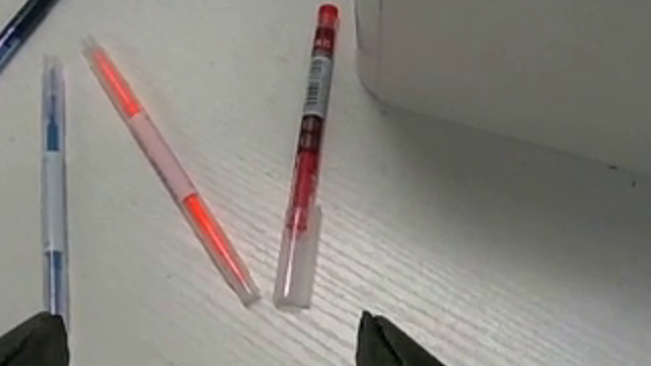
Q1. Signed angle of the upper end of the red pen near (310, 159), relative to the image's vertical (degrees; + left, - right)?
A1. -7

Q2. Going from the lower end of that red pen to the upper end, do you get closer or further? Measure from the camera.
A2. Further.

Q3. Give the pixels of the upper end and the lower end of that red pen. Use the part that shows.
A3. (328, 4) and (292, 307)

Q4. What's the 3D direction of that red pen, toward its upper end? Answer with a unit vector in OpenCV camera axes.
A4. [0.10, -0.93, 0.36]

